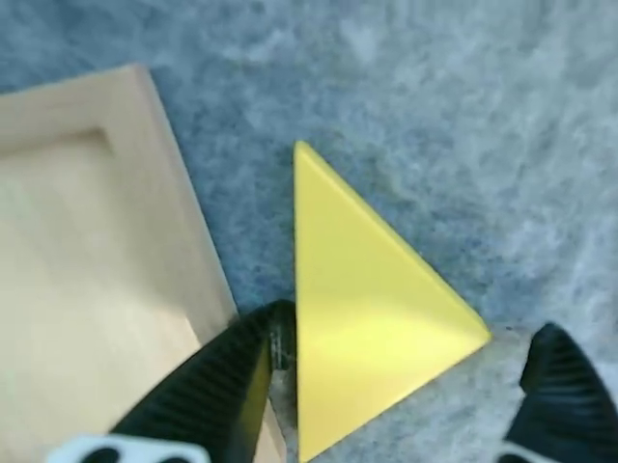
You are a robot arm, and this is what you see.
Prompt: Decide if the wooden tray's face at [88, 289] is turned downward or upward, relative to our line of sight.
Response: down

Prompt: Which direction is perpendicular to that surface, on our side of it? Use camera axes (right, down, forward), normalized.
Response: (-0.03, 0.45, -0.89)

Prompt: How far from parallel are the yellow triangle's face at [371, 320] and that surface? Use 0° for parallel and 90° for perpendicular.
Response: 5°

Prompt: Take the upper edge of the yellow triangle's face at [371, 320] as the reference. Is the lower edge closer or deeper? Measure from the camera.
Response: deeper

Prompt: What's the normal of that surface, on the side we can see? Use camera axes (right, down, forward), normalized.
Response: (-0.07, 0.38, -0.92)

